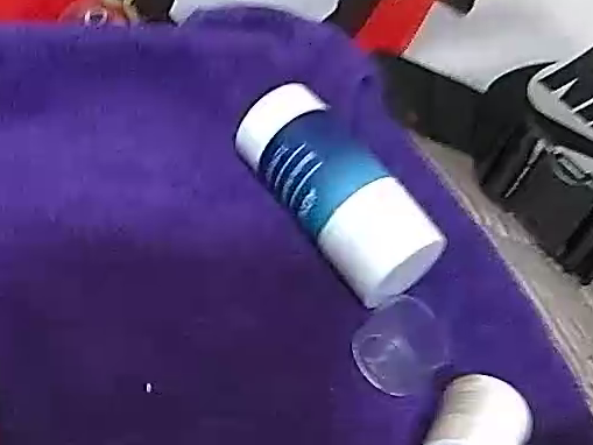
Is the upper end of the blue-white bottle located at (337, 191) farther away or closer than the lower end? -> Farther away
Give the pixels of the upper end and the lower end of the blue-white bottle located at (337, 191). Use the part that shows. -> (255, 102) and (414, 285)
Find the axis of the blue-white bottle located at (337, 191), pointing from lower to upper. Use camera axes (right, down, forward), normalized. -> (-0.60, -0.72, 0.36)
